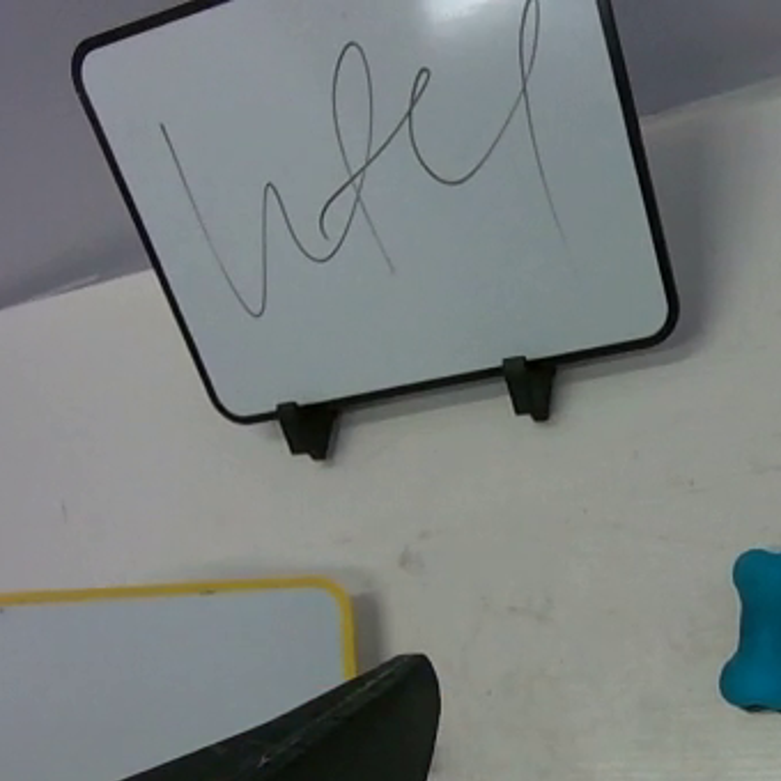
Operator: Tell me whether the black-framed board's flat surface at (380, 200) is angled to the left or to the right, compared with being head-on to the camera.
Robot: left
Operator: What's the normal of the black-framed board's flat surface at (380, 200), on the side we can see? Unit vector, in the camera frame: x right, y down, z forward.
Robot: [-0.51, 0.26, -0.82]
